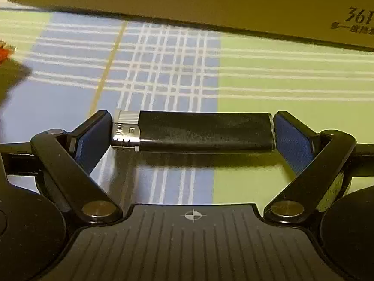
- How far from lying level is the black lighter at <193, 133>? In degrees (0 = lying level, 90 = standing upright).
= 2°.
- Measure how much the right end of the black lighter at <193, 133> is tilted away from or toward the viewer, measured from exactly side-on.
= 0°.
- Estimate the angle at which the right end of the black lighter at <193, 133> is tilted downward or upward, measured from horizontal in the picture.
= Downward by 1°.
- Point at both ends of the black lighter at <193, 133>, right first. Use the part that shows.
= <274, 133> and <112, 129>
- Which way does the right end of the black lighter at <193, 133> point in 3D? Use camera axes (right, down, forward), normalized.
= (1.00, 0.03, -0.01)
